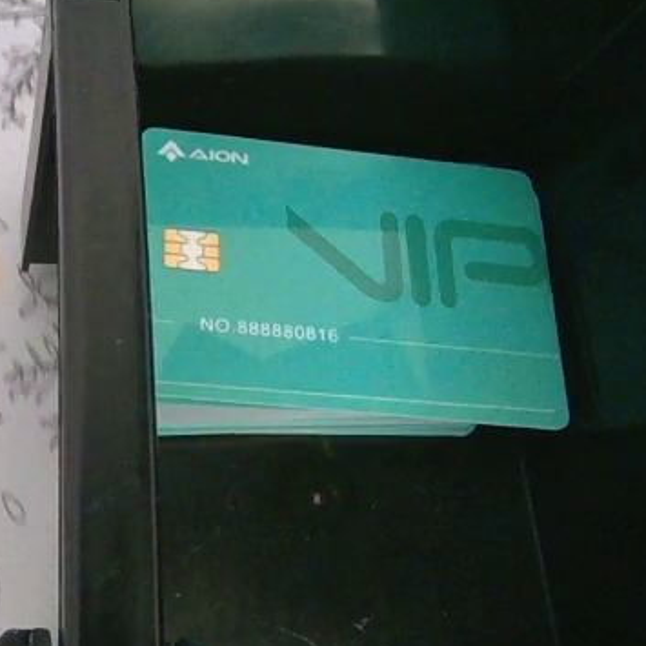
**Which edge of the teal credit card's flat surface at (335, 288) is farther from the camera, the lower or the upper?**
the upper edge

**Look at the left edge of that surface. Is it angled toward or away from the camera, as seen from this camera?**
toward the camera

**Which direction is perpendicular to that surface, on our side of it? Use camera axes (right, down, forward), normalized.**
[0.39, -0.34, -0.86]

